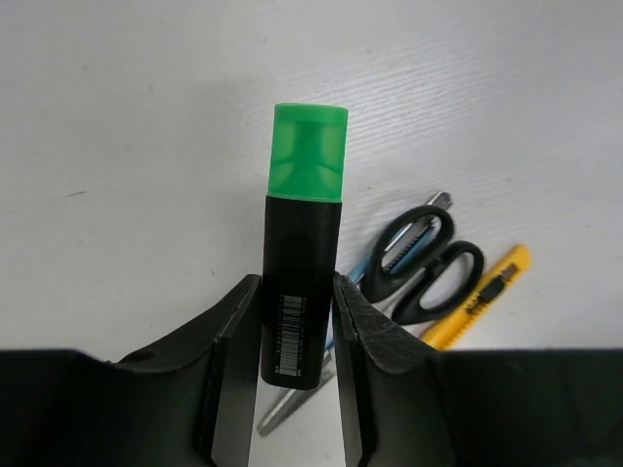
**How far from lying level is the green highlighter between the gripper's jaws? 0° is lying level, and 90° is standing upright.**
8°.

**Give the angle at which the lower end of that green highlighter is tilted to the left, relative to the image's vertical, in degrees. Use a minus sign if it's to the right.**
4

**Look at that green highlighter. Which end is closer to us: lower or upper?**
The upper end.

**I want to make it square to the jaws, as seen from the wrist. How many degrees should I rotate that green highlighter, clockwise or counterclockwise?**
Turn it counterclockwise by 6°.

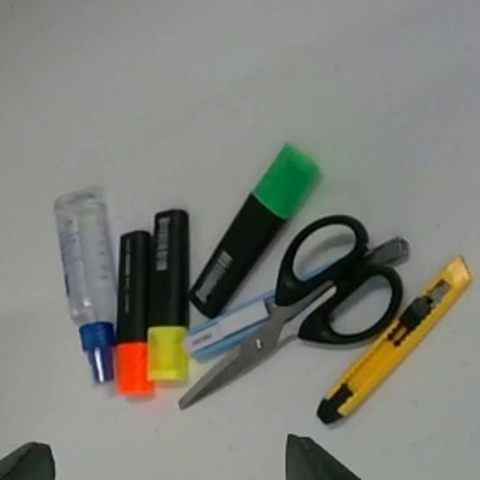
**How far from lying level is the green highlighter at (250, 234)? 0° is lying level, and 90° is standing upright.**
2°.

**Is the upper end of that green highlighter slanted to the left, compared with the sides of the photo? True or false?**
False.

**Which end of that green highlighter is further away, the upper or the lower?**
The lower end.

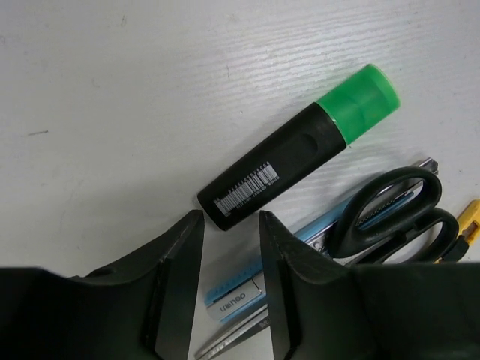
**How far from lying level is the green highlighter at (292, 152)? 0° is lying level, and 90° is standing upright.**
3°.

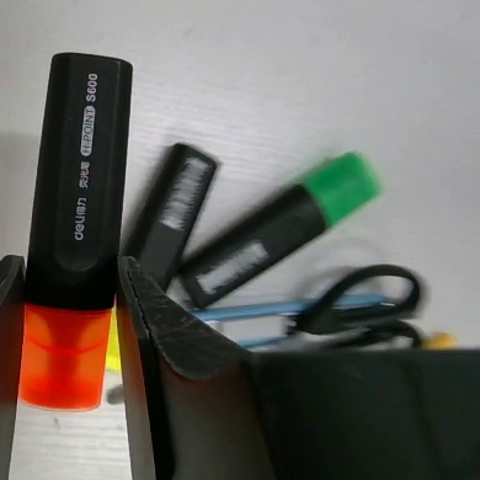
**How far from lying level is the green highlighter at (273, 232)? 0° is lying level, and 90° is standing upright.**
2°.

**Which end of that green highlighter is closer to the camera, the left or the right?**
The left end.

